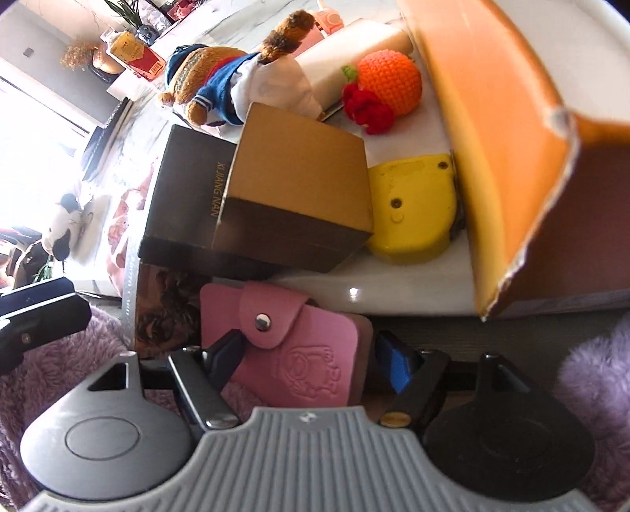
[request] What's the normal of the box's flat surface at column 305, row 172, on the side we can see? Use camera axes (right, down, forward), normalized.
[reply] x=0.42, y=-0.38, z=-0.83
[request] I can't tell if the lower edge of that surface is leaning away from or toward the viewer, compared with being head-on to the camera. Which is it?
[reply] toward
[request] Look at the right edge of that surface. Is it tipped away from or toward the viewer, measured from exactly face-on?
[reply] away
